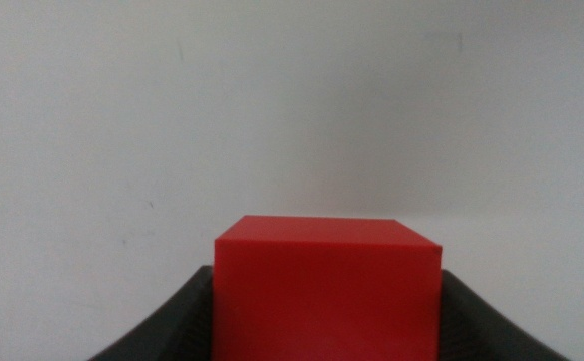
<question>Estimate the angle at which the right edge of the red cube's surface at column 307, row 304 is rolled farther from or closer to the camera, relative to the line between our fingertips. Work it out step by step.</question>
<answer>Normal (right, down, forward): (-0.01, -0.05, -1.00)
Line between the fingertips: (1.00, 0.01, -0.01)
Result: 0 degrees</answer>
